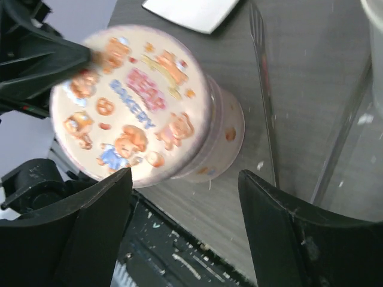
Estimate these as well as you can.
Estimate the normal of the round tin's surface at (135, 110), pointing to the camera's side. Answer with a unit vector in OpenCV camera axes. x=-0.05, y=0.00, z=-1.00
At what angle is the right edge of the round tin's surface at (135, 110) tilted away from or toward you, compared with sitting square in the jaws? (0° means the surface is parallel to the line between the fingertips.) 3 degrees toward.
